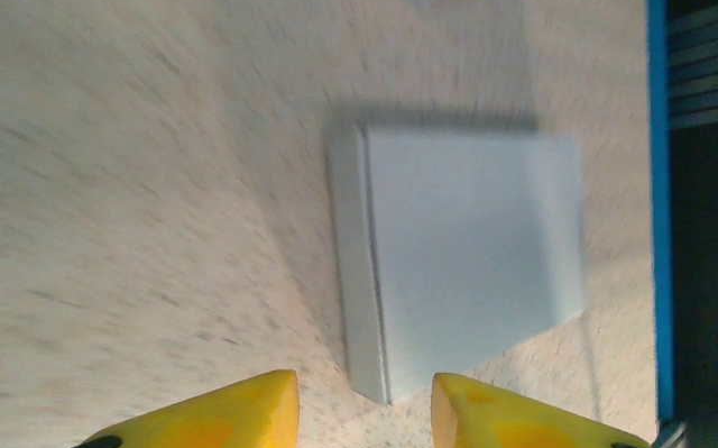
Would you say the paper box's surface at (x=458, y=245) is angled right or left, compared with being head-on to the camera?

right

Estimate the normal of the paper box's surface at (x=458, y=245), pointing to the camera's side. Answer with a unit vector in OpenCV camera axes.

[0.59, -0.02, -0.81]

